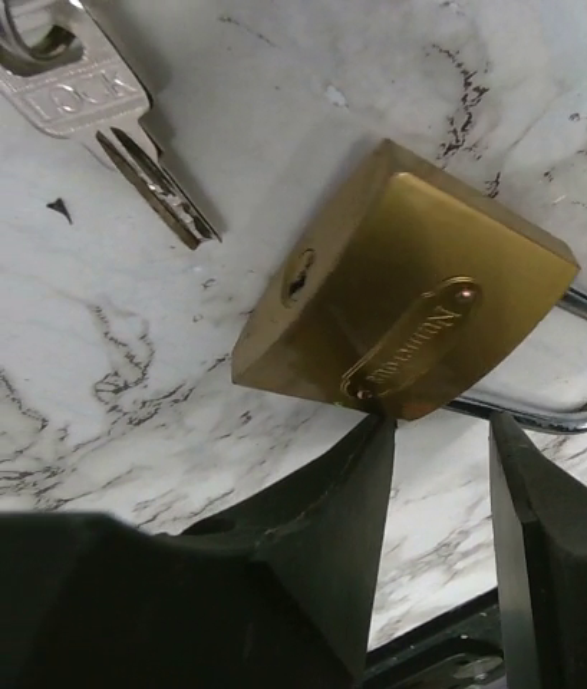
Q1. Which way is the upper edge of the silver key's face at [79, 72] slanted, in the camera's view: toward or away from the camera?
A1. Toward the camera.

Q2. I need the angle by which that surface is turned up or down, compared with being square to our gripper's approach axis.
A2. 0°.

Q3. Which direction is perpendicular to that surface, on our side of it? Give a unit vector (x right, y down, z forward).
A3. [0.03, 0.75, -0.67]

